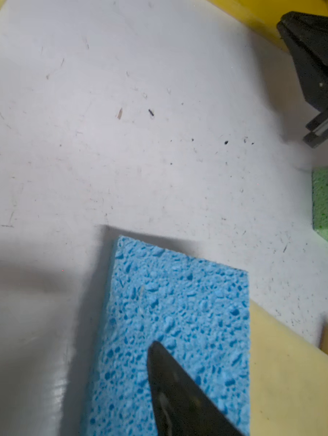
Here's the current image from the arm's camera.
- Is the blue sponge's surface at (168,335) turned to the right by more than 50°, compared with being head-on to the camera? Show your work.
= Normal (right, down, forward): (0.55, -0.25, -0.80)
Result: nope
